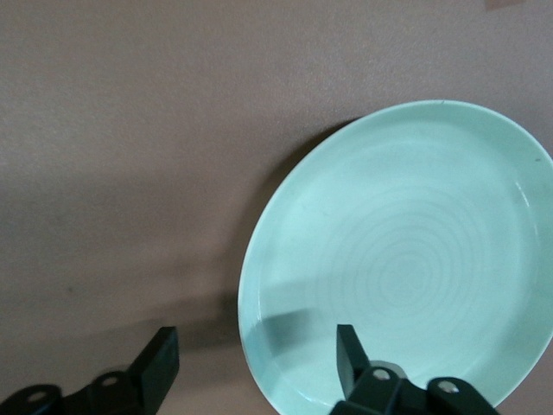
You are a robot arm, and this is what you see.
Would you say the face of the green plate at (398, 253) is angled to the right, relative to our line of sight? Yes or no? Yes.
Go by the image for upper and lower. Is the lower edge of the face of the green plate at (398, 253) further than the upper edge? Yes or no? Yes.
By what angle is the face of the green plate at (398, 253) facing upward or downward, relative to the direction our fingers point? 7 deg down.
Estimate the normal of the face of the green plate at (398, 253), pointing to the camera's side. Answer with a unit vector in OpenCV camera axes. (0.19, 0.18, -0.96)
